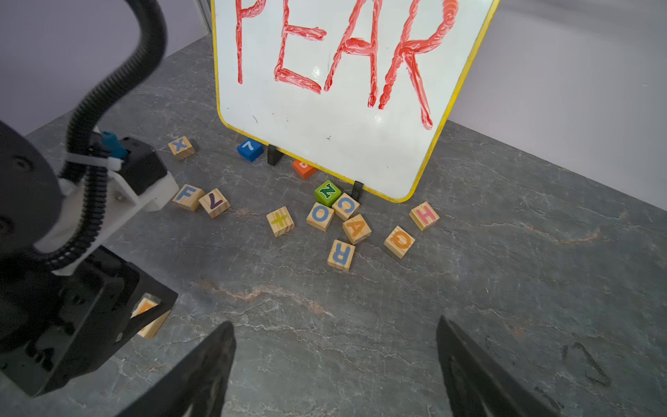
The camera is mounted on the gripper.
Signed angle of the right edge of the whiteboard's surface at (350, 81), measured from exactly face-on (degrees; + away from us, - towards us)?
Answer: -20
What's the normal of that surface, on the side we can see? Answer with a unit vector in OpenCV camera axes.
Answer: [-0.39, 0.46, -0.80]
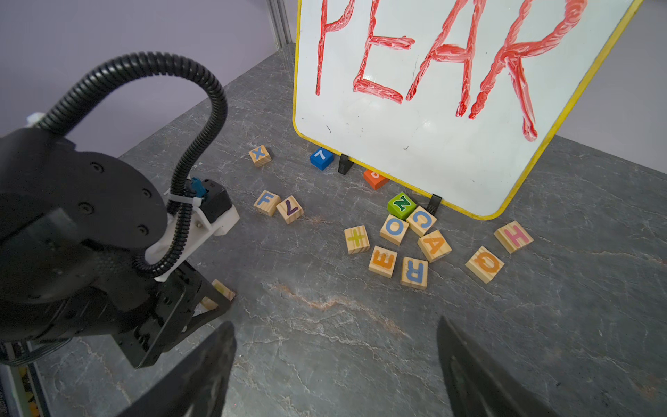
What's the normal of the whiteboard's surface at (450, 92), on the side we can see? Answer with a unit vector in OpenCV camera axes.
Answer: [-0.55, 0.42, -0.73]
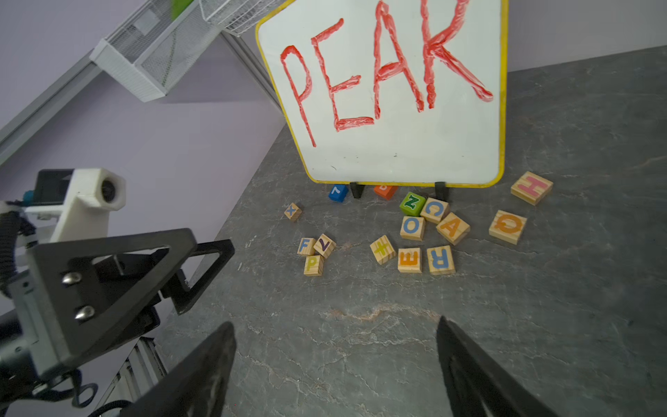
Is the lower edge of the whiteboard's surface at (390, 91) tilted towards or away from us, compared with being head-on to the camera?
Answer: away
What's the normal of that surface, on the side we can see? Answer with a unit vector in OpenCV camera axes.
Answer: [-0.54, 0.56, -0.63]
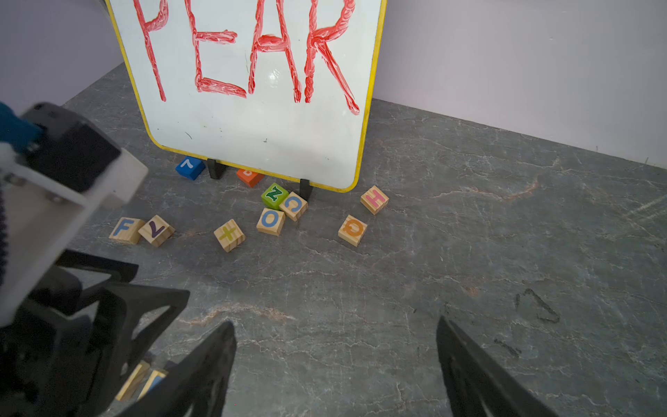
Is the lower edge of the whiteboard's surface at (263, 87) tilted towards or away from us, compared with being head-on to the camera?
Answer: away
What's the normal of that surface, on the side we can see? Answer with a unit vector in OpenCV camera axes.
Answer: [-0.25, 0.52, -0.82]
